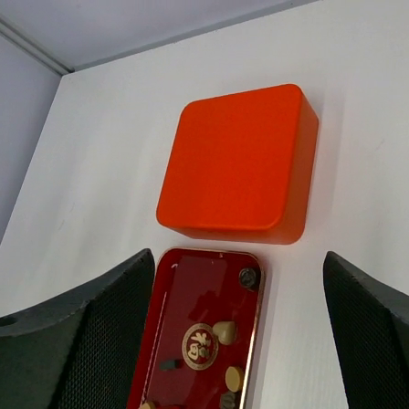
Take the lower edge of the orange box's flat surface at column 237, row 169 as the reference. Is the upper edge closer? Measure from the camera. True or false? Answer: false
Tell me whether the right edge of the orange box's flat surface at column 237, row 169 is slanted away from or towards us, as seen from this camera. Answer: towards us
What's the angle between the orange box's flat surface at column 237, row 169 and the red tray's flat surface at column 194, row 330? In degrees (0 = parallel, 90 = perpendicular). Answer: 0°
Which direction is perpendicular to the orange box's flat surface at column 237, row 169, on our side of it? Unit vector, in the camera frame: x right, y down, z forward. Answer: [-0.57, -0.34, -0.75]
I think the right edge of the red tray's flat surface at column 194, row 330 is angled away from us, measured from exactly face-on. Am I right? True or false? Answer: false
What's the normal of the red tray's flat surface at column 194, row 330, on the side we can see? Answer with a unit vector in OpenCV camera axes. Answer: [-0.57, -0.34, -0.75]
